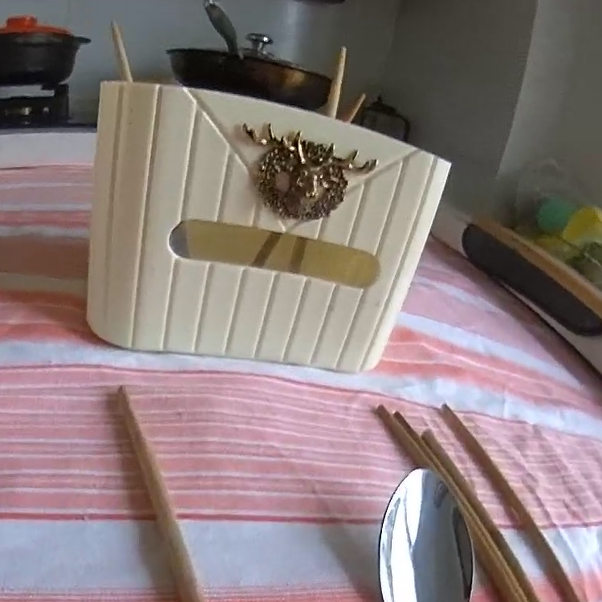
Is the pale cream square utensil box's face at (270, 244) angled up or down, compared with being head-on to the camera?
Down
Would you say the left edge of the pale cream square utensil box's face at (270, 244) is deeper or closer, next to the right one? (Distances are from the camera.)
Closer
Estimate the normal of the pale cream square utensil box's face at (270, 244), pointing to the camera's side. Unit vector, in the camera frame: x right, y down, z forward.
(0.29, 0.42, -0.86)
